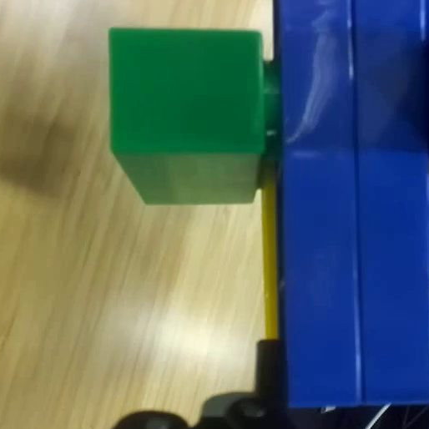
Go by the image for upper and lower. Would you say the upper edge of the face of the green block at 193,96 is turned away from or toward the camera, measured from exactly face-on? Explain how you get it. Normal (right, down, forward): [0.00, -0.15, -0.99]
Result: away
